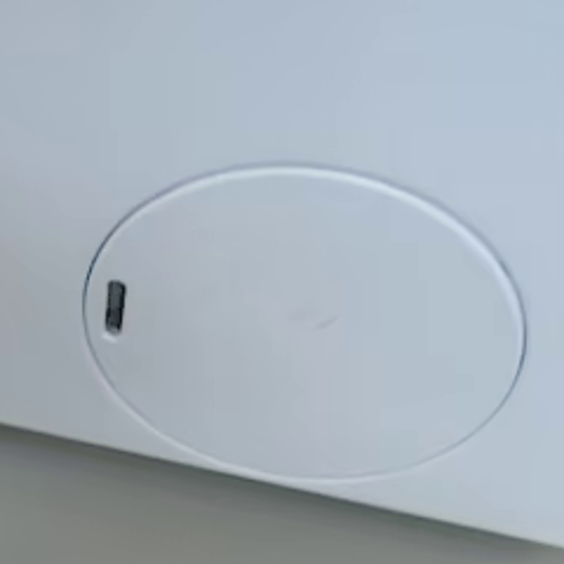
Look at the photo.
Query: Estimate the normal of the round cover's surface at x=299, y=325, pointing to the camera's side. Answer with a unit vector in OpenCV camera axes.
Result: x=-0.15, y=0.72, z=-0.68
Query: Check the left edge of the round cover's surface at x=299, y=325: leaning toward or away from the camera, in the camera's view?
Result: away
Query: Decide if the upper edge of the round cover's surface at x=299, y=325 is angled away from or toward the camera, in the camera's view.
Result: toward
